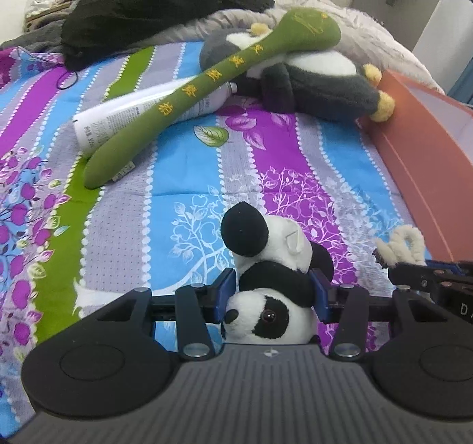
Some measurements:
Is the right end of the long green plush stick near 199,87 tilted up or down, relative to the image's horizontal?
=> up
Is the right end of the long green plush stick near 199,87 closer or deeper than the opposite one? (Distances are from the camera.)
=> deeper
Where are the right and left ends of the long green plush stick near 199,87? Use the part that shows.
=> 332,15 and 86,187
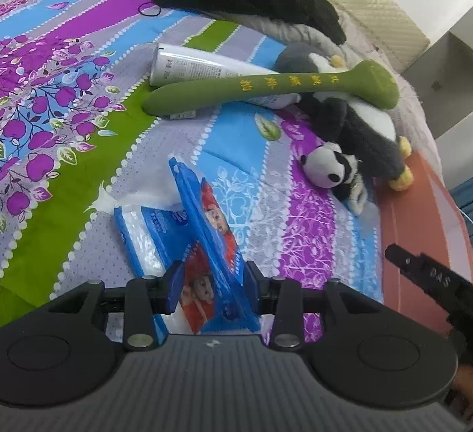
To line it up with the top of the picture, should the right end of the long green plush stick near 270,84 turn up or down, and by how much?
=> turn it 5° down
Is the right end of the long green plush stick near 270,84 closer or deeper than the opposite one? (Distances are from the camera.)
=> deeper
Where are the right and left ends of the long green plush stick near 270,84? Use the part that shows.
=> 398,83 and 142,107
